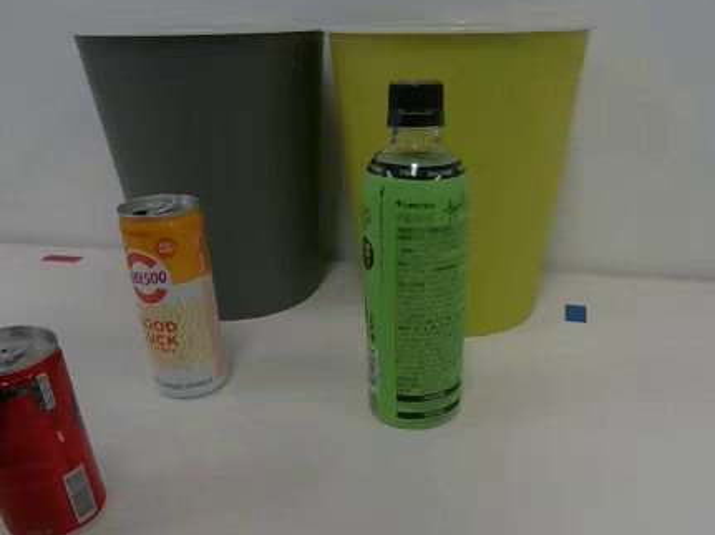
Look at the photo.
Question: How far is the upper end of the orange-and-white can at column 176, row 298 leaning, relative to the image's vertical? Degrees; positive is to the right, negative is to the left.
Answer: -9

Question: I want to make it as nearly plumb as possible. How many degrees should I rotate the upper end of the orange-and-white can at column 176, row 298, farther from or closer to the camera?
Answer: 0 degrees

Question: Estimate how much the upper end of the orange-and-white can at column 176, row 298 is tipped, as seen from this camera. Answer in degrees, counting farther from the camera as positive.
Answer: -21

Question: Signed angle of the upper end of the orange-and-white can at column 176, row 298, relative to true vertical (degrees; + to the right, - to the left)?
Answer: 2

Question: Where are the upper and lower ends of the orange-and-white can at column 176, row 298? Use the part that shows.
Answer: column 159, row 194 and column 192, row 397

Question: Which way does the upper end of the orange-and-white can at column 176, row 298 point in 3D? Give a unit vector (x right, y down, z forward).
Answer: x=0.00, y=-0.94, z=-0.33

